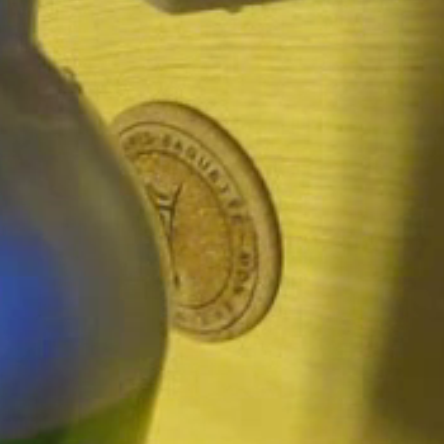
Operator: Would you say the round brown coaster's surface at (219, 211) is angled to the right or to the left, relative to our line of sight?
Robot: to the left
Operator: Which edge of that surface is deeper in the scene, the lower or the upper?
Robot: the lower edge
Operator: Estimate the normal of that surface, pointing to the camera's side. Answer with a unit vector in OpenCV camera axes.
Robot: [-0.70, 0.18, -0.69]
